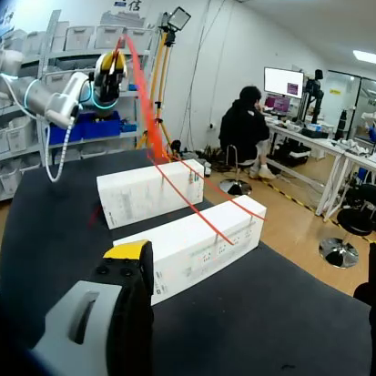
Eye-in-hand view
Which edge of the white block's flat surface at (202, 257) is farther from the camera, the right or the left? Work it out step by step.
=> Normal (right, down, forward): x=0.49, y=0.44, z=-0.75
Result: The right edge
